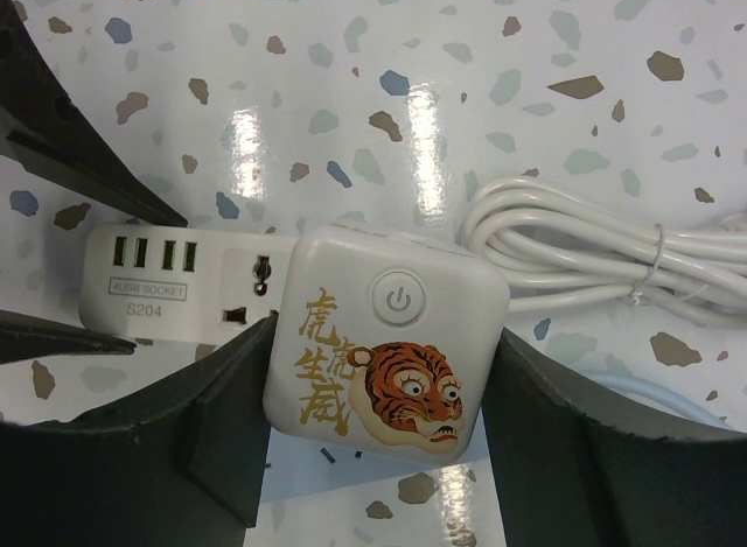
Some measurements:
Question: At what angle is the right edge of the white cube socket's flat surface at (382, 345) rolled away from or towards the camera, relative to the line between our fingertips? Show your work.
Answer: Normal (right, down, forward): x=-0.03, y=0.13, z=-0.99
Line between the fingertips: x=1.00, y=0.00, z=-0.02
Result: towards by 1°

